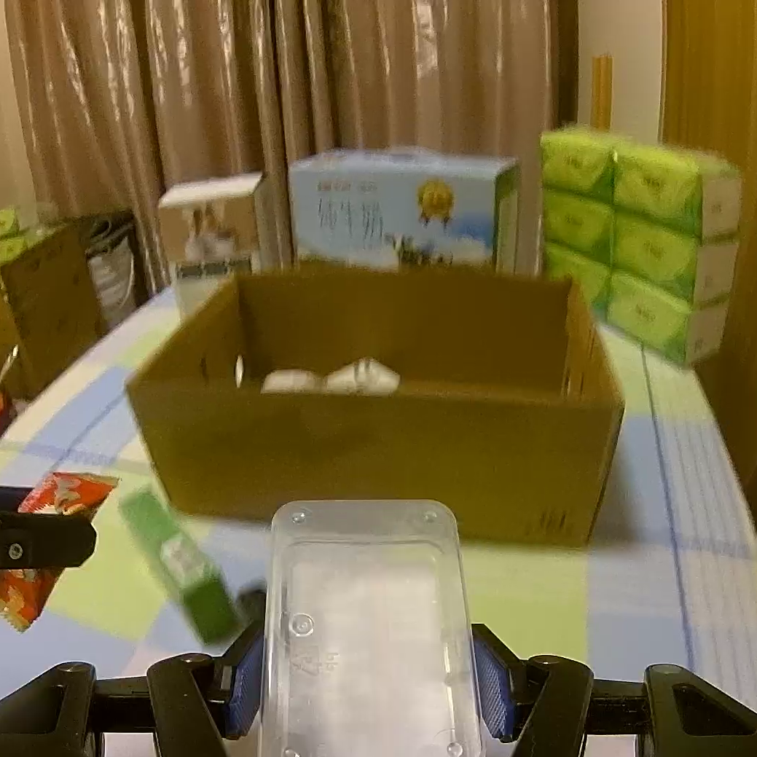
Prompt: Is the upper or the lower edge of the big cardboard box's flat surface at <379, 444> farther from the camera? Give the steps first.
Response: Normal (right, down, forward): x=-0.16, y=0.52, z=-0.84
Result: Lower.

